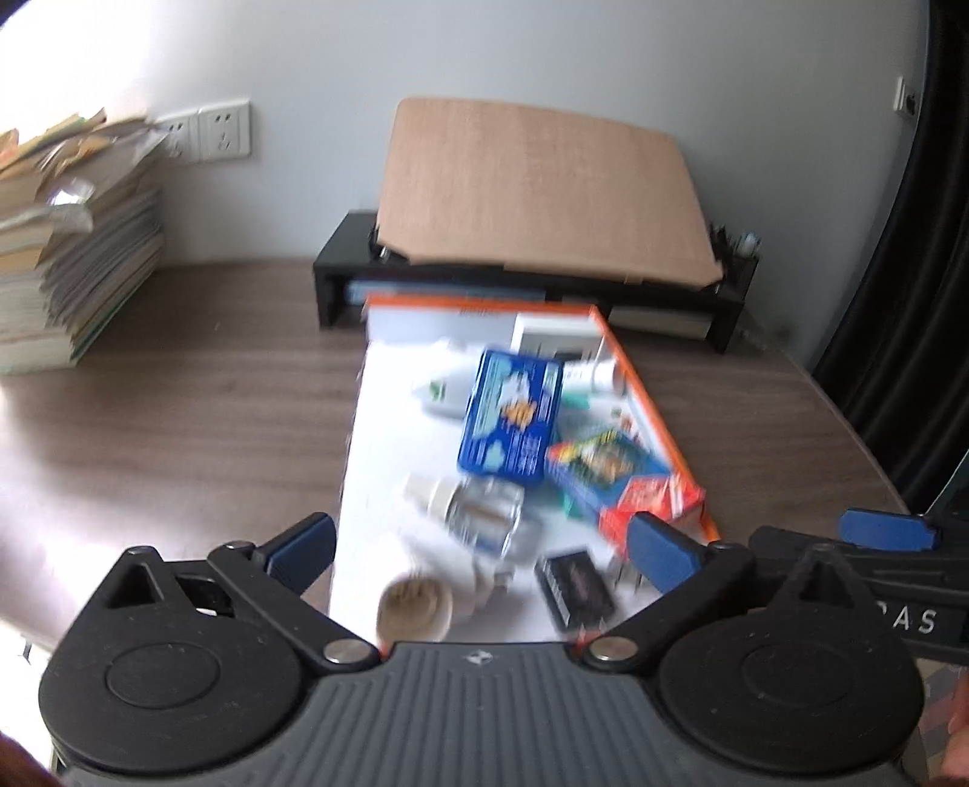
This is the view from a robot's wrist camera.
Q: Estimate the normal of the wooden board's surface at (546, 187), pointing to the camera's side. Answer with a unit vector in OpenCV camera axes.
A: x=0.12, y=-0.28, z=-0.95
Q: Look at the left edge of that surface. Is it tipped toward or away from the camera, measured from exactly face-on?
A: Toward the camera
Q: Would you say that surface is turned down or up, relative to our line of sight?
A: Up
